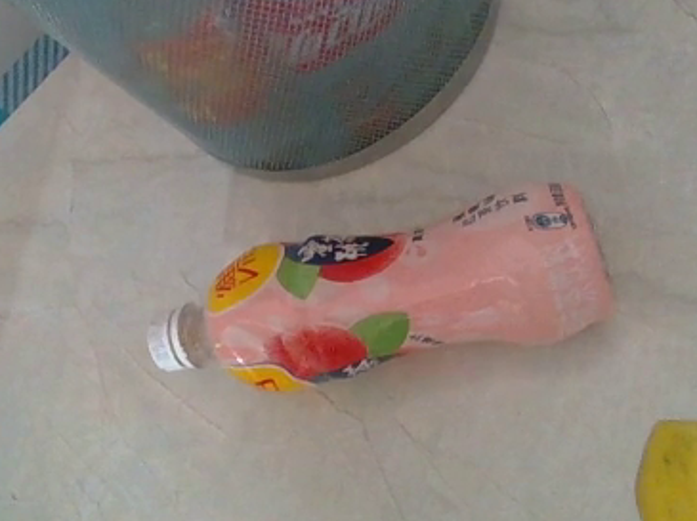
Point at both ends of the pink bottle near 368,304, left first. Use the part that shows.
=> 150,351 and 600,252
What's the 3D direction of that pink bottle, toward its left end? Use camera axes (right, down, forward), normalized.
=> (-0.94, 0.23, 0.24)
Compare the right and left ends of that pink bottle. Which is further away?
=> The left end.
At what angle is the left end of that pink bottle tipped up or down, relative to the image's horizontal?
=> Down by 12°.
